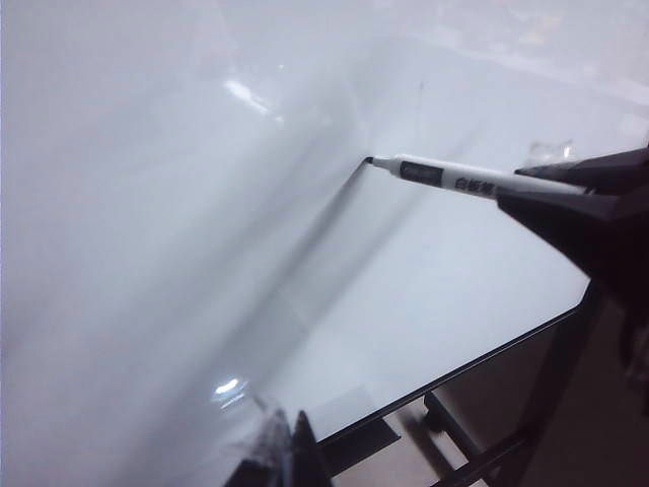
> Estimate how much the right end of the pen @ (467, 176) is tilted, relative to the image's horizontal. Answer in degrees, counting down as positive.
8
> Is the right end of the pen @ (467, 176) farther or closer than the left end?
Closer.
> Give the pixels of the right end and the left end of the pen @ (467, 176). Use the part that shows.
(585, 193) and (364, 162)
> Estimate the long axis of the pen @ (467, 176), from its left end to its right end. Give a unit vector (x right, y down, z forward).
(0.75, 0.22, -0.62)
